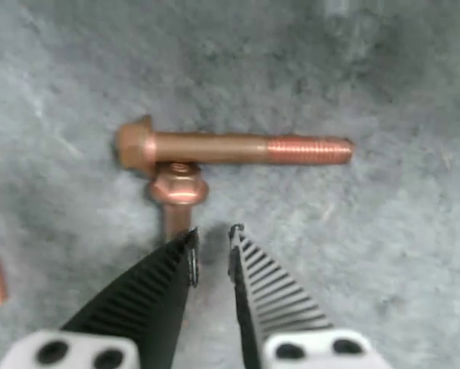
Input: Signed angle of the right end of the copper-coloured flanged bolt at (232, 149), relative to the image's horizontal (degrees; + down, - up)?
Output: 1
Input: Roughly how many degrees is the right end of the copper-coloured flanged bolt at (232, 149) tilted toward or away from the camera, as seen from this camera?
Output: 5° away.
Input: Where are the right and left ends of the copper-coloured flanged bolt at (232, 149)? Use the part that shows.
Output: (353, 152) and (115, 146)
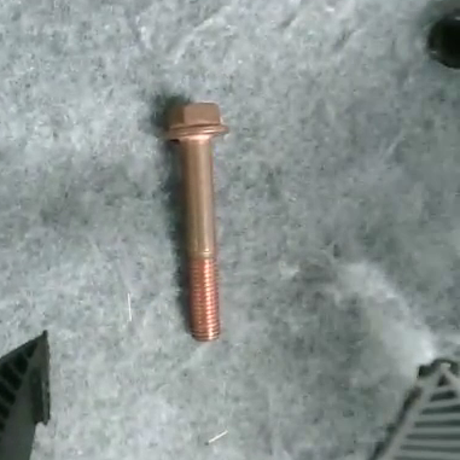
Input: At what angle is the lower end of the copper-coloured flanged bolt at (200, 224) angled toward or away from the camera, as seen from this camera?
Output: 6° away.
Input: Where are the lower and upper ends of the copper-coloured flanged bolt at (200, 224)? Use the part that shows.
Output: (206, 341) and (194, 103)
